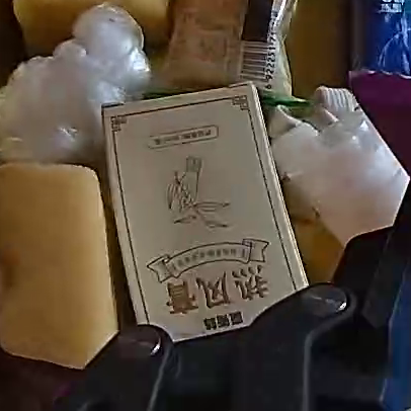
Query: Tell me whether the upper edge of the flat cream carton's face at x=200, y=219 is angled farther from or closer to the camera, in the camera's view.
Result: farther from the camera
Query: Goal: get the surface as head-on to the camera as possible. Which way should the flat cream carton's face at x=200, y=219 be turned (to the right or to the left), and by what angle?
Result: turn it 7 degrees to the right
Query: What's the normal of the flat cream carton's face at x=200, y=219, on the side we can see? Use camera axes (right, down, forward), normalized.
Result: x=-0.10, y=-0.26, z=-0.96
